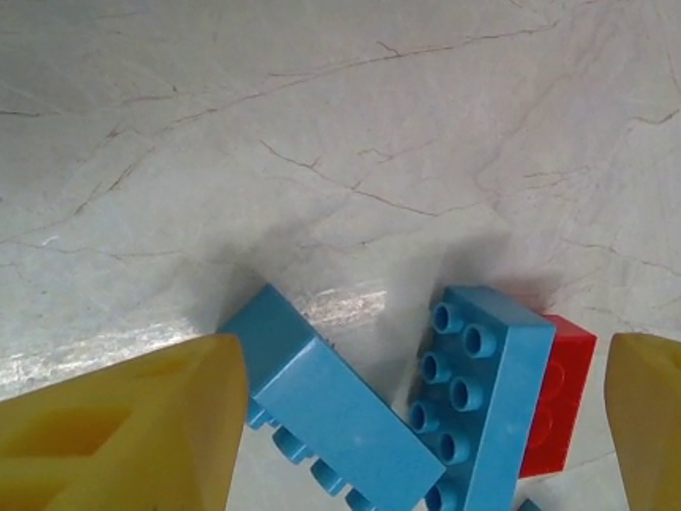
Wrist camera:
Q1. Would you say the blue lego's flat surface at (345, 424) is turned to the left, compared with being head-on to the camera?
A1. Nope

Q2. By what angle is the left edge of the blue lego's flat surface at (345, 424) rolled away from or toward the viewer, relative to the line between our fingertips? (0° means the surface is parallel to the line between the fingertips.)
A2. Toward by 31 degrees

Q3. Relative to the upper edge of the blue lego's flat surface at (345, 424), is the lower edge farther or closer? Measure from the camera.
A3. Farther

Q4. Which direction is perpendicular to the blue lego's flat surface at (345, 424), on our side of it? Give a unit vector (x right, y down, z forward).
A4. x=0.41, y=0.34, z=-0.85

